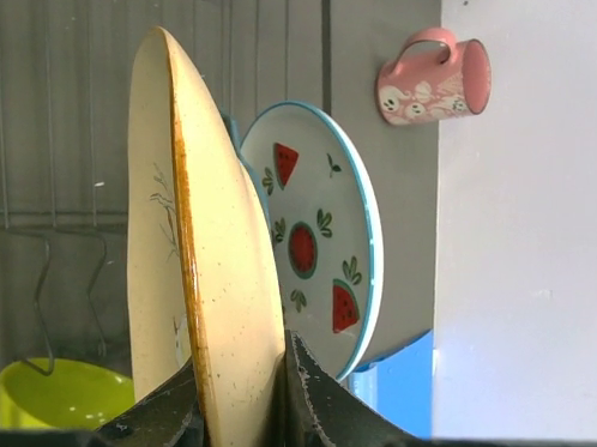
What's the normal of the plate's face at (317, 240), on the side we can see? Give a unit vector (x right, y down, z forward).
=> x=-0.86, y=0.04, z=-0.51
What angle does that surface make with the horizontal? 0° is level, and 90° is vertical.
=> 72°.
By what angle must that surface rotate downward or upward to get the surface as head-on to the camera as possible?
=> Turn it up by 6°.
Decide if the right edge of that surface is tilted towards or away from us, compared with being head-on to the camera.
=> Towards.
